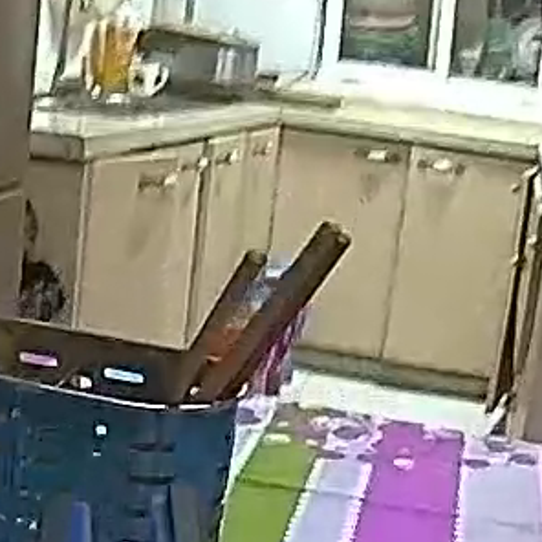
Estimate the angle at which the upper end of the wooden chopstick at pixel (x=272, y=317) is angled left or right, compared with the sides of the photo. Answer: Right by 38°
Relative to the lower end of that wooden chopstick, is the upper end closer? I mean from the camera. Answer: Yes
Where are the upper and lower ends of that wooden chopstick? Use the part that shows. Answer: (x=340, y=228) and (x=203, y=405)
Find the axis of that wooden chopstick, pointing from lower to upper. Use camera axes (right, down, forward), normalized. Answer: x=0.53, y=-0.71, z=-0.45
